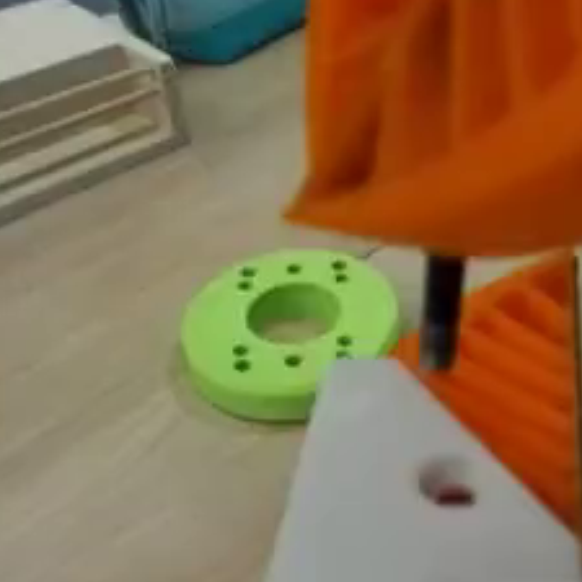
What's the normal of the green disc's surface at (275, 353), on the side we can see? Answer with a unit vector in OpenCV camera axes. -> [-0.11, -0.76, -0.64]
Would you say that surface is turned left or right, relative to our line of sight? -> left
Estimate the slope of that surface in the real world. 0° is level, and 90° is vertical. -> 1 degree
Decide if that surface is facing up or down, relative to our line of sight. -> up
